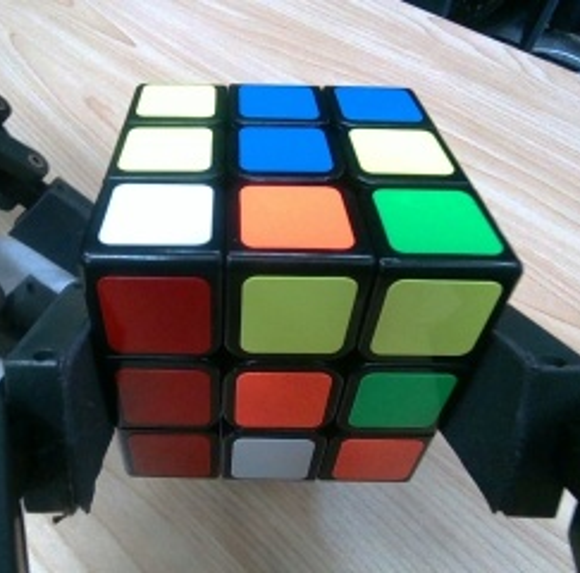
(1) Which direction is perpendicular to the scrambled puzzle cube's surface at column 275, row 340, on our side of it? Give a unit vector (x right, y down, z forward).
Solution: [0.10, 0.65, -0.75]
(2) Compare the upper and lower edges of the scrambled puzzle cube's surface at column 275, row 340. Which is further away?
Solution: lower
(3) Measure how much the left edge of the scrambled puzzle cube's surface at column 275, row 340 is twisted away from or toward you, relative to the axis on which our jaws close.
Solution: 0 degrees
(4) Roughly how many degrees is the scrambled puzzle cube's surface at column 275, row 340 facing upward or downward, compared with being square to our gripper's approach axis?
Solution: 23 degrees down
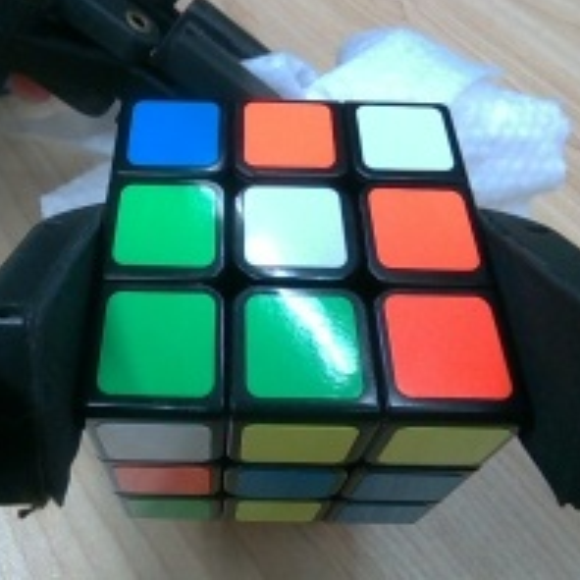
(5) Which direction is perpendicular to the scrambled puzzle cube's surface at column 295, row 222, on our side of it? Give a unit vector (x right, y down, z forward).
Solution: [0.09, -0.50, -0.86]
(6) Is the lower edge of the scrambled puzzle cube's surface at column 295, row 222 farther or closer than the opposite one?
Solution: closer
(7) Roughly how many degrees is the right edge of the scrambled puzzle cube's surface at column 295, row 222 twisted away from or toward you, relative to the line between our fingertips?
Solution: 0 degrees
